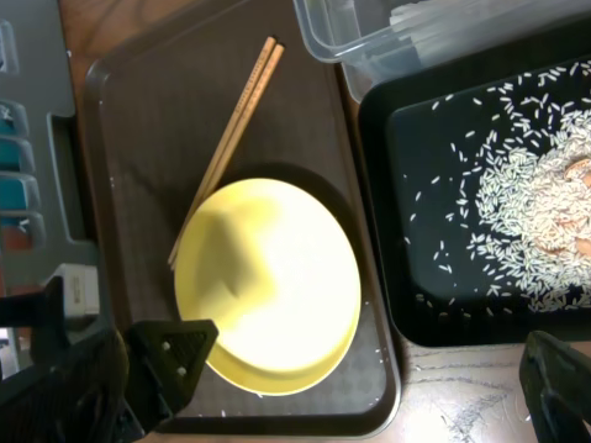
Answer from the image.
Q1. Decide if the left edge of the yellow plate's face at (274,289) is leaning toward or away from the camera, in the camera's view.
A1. away

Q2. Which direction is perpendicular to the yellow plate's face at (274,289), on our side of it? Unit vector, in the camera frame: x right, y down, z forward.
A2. x=-0.45, y=0.03, z=-0.89

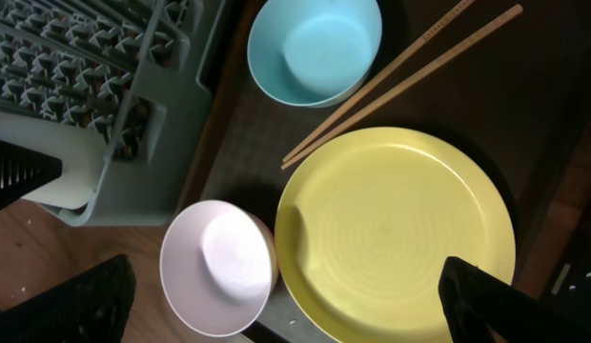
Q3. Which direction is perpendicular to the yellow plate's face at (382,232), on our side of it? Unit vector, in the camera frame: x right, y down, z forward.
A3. x=-0.32, y=-0.09, z=-0.94

